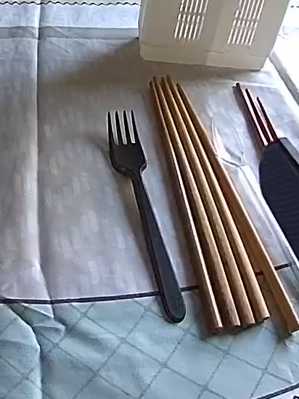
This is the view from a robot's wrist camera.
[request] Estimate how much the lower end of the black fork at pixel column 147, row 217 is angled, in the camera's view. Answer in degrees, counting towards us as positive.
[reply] 32
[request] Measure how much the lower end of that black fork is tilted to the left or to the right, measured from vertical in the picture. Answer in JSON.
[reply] {"direction": "right", "degrees": 16}
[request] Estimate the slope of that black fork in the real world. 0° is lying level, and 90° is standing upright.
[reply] 1°
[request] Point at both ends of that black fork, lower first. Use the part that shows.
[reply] column 178, row 322 and column 115, row 111
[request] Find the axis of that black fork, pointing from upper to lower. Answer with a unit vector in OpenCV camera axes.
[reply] [0.25, 0.81, -0.53]
